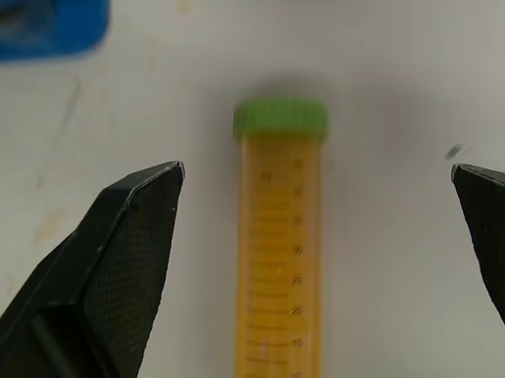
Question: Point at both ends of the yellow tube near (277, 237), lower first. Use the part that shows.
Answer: (276, 377) and (277, 114)

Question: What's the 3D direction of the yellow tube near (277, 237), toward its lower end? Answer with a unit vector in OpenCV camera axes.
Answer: [-0.01, 1.00, -0.02]

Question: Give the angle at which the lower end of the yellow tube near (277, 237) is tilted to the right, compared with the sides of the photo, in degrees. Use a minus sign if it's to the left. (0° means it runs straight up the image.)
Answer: 0

